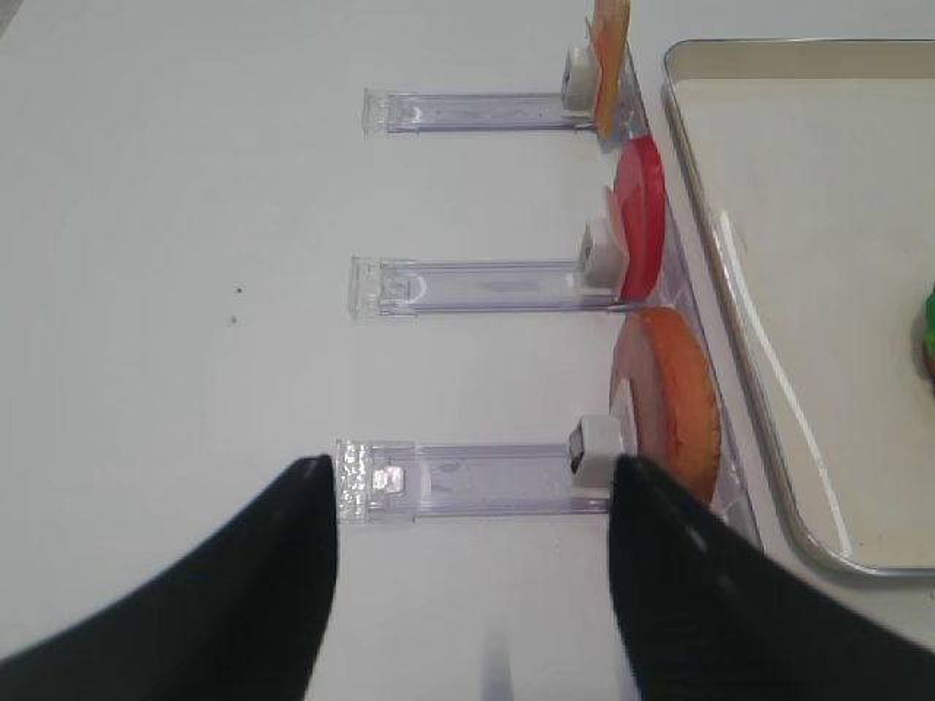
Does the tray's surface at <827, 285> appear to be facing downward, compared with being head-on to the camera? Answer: no
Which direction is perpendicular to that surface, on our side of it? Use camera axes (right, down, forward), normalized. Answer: (-0.05, -0.55, -0.83)
